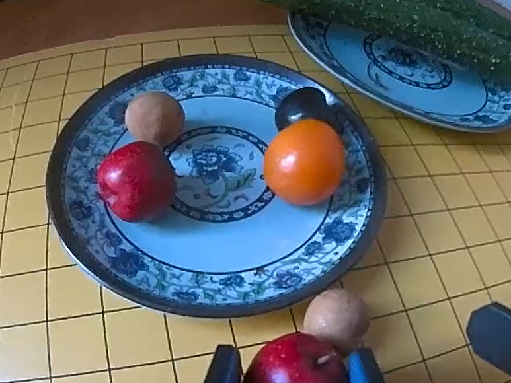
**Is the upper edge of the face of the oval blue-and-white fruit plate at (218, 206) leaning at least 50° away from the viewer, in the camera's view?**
Nope.

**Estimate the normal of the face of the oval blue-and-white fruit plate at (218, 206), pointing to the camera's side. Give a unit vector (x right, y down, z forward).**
(0.13, -0.61, -0.78)

